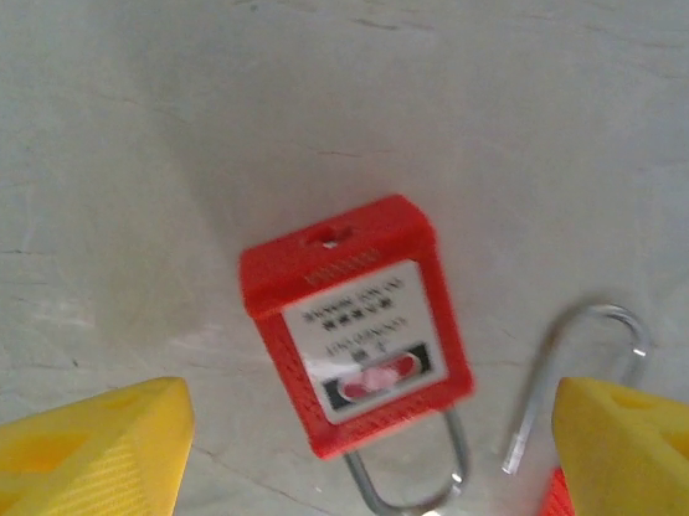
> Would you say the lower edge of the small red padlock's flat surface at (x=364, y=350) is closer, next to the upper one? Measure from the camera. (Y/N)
N
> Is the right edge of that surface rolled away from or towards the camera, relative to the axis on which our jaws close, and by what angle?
Away by 14°.
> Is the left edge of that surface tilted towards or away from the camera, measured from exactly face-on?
Towards.
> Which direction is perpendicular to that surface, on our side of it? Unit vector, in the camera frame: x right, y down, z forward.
x=0.20, y=0.39, z=-0.90
